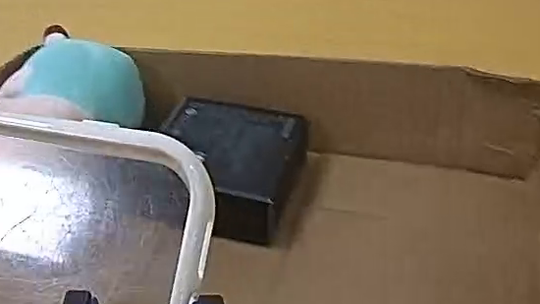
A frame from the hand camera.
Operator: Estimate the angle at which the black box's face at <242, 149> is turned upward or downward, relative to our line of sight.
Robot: 52° up
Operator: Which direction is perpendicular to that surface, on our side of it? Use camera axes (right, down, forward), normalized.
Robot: x=0.02, y=-0.78, z=-0.62
